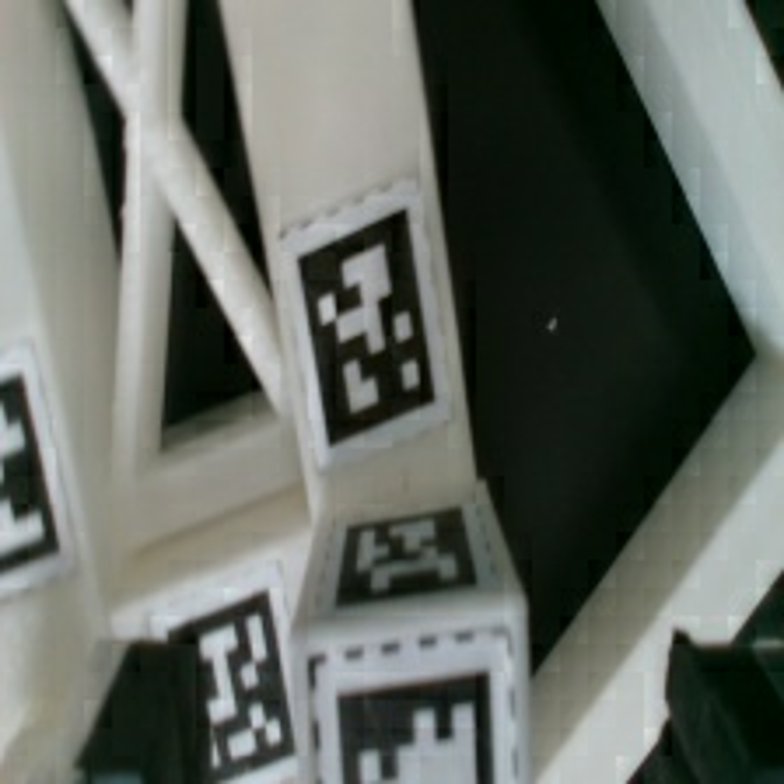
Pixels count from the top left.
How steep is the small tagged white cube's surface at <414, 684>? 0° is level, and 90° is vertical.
3°
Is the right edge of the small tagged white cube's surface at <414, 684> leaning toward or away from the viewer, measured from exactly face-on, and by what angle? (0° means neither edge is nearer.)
0°
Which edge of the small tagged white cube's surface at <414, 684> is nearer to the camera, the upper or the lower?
the upper edge
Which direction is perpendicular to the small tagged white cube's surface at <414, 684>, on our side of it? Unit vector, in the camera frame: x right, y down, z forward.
x=-0.03, y=0.17, z=-0.99
